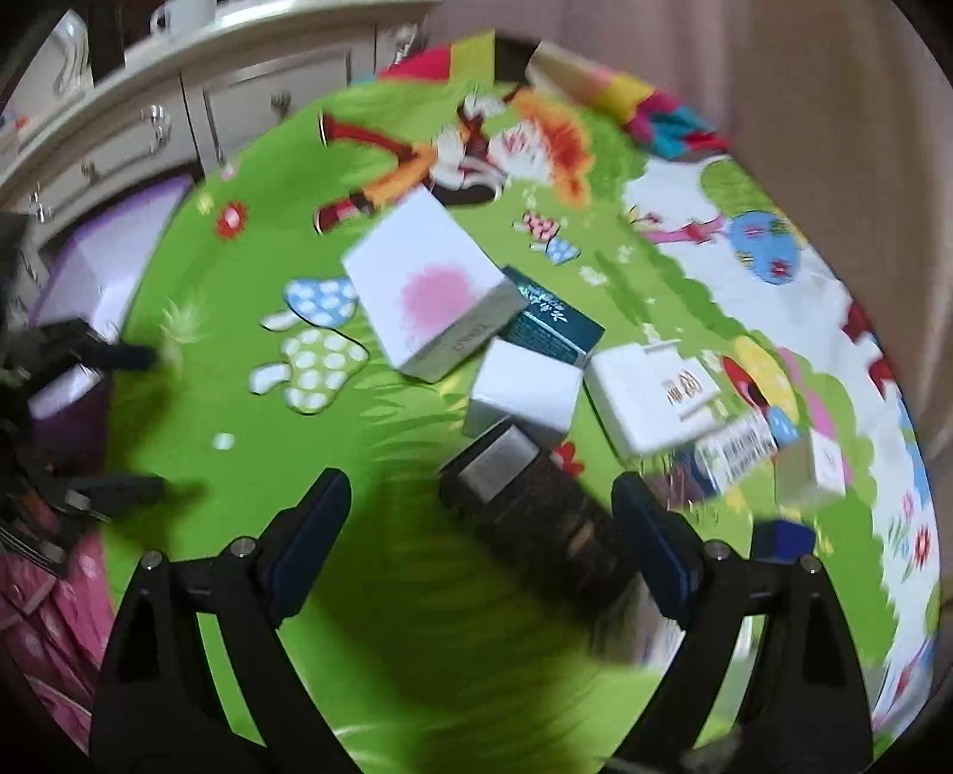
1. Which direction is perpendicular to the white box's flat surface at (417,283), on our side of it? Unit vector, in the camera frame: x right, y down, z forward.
x=-0.40, y=-0.18, z=-0.90
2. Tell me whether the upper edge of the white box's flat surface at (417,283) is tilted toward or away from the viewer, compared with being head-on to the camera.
Away from the viewer
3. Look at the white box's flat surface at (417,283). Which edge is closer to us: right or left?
The right edge
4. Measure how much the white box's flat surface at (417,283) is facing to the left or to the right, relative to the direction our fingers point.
26° to the left
